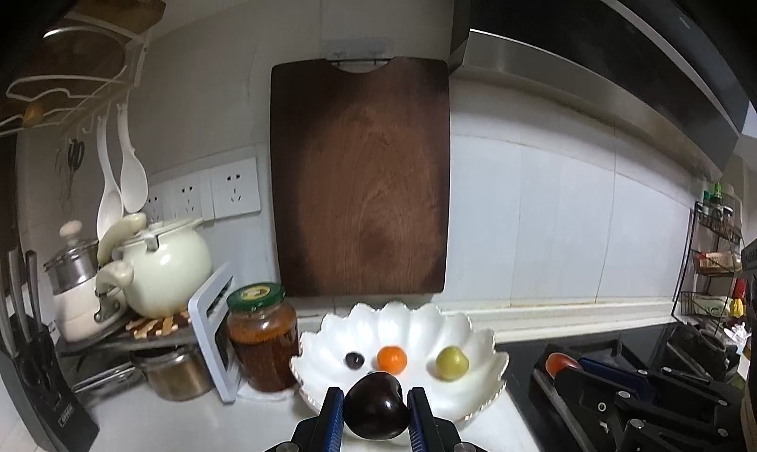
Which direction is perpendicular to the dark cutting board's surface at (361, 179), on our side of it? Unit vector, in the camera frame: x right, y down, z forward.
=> x=0.05, y=0.15, z=-0.99
